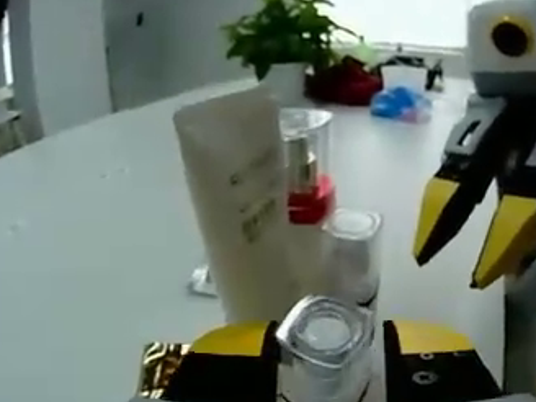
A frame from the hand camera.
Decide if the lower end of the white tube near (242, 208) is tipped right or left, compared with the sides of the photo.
right
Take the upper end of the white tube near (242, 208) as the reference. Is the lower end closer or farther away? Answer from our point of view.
farther away
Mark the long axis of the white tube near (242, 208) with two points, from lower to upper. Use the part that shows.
(264, 322) and (227, 93)
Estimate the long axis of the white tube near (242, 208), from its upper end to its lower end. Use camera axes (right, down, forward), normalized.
(0.12, 0.92, 0.36)
